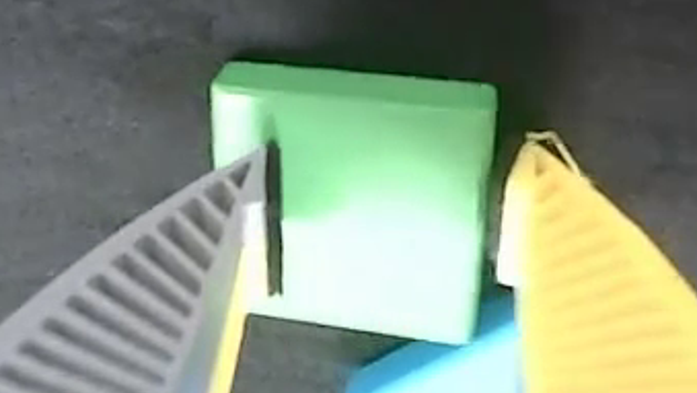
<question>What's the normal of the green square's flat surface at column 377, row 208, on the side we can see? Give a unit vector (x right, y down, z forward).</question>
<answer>x=-0.14, y=0.53, z=-0.84</answer>
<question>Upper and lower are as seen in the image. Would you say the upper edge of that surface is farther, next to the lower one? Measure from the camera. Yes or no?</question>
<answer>no</answer>
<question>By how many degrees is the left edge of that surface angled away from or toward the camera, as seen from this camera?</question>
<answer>away by 8°</answer>
